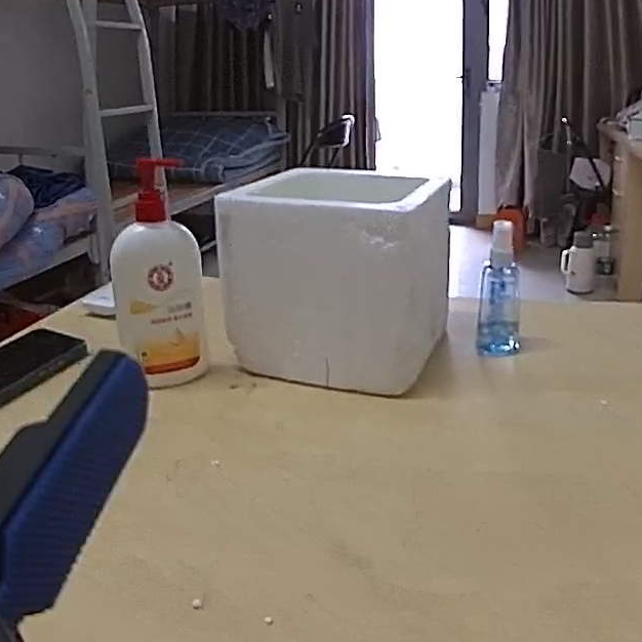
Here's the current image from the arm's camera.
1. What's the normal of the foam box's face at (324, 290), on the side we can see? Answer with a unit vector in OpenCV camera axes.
[-0.36, 0.37, -0.86]
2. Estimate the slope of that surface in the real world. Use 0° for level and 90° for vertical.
90°
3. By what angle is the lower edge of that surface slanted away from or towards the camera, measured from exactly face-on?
20° away from the camera
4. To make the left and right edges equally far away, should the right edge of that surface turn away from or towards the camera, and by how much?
Turn it 22° away from the camera
